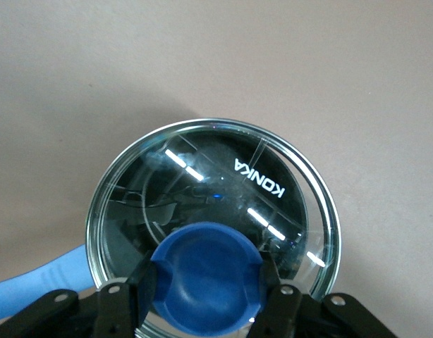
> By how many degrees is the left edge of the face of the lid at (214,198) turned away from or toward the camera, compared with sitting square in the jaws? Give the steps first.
Normal (right, down, forward): x=-0.06, y=0.06, z=-1.00
Line between the fingertips: x=1.00, y=-0.02, z=-0.04
Result: 1° away.
